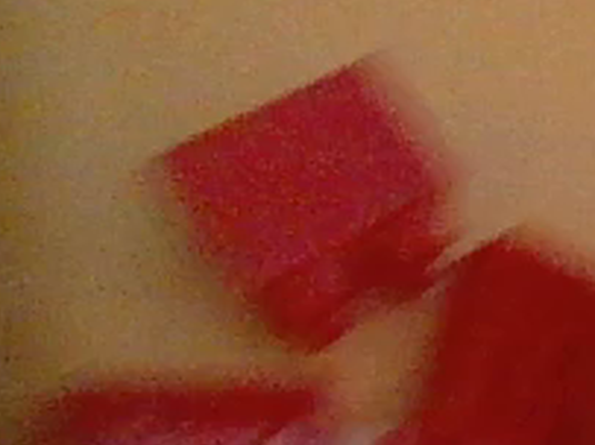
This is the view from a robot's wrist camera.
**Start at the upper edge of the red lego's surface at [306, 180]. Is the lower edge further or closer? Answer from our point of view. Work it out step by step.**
Normal (right, down, forward): [0.02, -0.24, -0.97]
Result: Closer

